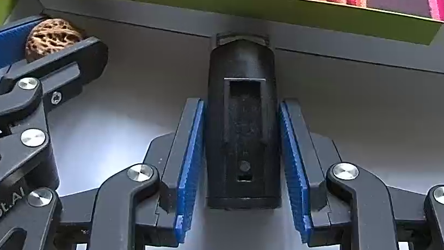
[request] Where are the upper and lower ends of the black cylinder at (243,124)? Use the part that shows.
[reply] (244,38) and (243,208)
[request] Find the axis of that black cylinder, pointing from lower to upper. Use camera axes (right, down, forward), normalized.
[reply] [0.03, -0.97, 0.23]
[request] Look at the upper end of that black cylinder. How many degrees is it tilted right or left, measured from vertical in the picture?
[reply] 0°
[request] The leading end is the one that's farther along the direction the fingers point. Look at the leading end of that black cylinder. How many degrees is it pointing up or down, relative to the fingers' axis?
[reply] Up by 45°
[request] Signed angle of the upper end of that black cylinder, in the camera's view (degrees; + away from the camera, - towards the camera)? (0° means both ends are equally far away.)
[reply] 14
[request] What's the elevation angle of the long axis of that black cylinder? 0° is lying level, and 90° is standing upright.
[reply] 5°
